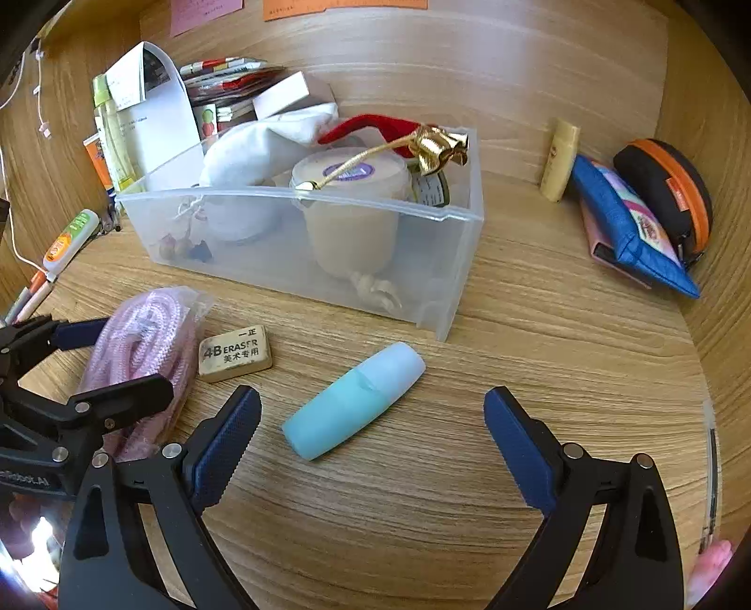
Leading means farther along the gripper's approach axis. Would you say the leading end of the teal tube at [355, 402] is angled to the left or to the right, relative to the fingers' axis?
right

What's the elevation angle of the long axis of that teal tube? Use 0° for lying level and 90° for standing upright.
2°

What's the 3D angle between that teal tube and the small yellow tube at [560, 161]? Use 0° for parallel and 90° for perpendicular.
90°

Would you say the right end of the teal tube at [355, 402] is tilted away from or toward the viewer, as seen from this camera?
away

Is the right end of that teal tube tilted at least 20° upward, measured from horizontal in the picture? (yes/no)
yes

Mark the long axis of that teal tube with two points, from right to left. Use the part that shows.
[416, 350] and [293, 450]

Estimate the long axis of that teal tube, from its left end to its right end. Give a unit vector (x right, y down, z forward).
x=0.73, y=-0.53, z=0.43

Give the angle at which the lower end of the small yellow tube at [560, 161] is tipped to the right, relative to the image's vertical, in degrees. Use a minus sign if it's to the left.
-16

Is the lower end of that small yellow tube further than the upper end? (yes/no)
yes

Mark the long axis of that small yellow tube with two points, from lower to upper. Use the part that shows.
[548, 200] and [570, 123]

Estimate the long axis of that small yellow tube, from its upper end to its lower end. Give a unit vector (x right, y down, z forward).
x=0.01, y=0.65, z=0.76

